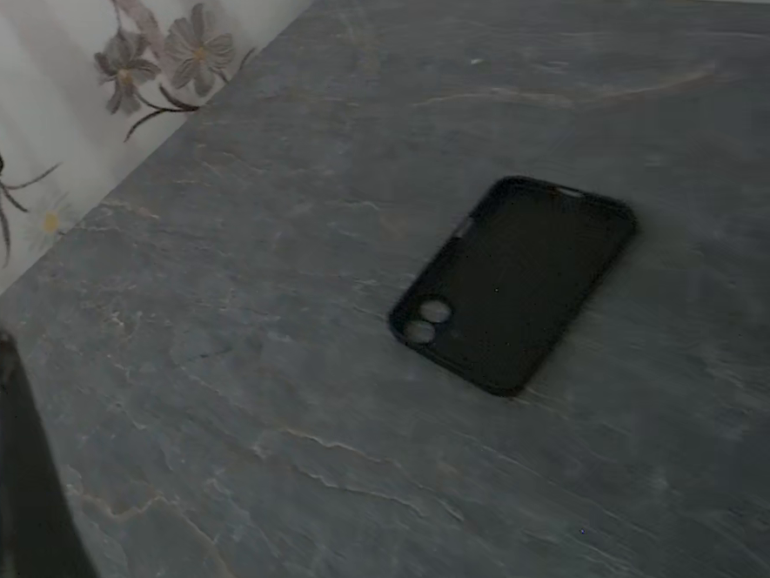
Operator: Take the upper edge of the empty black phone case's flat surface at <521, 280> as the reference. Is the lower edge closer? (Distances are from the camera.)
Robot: yep
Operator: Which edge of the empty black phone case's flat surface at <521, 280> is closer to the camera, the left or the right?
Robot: the right edge
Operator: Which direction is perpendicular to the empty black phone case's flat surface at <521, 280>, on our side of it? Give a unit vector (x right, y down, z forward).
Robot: [-0.29, -0.61, -0.74]
